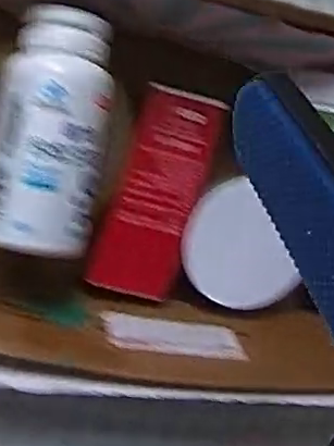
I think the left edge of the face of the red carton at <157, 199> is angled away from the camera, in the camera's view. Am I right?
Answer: No
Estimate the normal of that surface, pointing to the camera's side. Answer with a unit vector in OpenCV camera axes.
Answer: (0.23, 0.16, -0.96)
